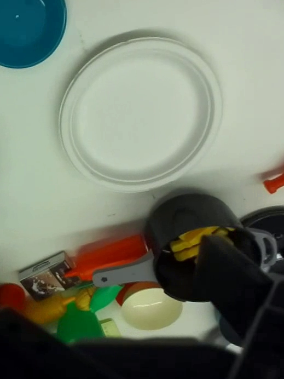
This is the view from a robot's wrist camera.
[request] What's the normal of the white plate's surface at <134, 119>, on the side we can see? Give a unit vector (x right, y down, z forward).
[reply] (0.21, 0.48, -0.85)
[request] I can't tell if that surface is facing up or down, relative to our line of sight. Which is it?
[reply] Down
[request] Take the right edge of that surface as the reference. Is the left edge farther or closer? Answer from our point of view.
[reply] Closer
